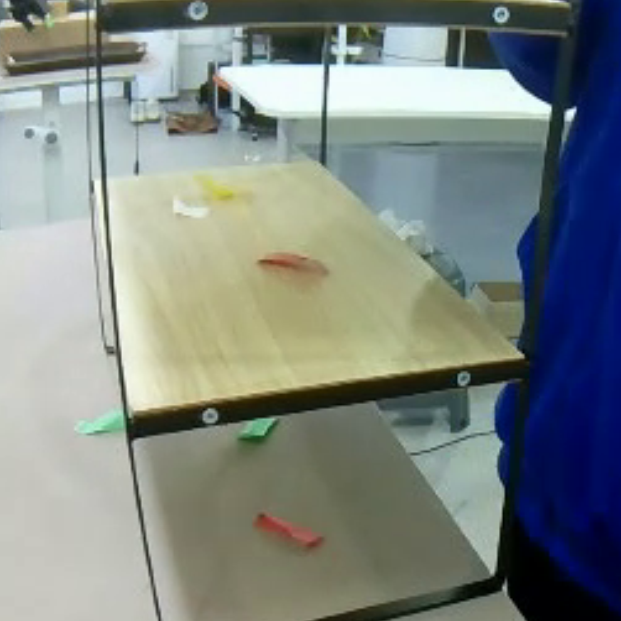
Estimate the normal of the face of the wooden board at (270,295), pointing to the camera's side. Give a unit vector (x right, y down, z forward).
(0.00, -0.91, -0.41)
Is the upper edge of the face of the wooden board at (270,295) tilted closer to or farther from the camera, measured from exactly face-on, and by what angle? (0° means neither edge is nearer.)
Farther by 67 degrees
